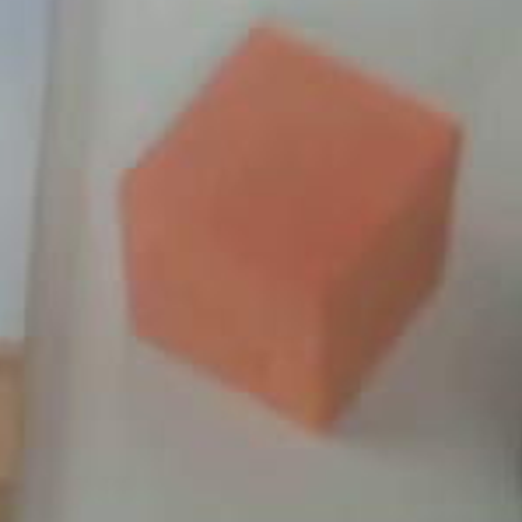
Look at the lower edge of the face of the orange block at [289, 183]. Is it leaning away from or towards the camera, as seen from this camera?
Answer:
towards the camera
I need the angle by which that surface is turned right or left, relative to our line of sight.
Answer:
left by 5°
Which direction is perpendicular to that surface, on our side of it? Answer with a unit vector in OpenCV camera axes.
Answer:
x=-0.09, y=-0.54, z=-0.84
